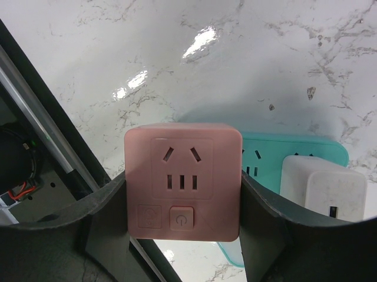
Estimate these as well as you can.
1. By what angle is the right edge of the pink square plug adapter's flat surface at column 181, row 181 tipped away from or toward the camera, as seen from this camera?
toward the camera by 4°
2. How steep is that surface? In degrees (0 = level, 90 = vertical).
16°
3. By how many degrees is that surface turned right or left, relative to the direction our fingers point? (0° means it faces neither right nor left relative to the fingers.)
left by 3°
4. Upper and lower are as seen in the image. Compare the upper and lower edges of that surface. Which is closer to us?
the upper edge
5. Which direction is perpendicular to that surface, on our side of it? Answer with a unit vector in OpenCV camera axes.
[-0.03, 0.08, -1.00]
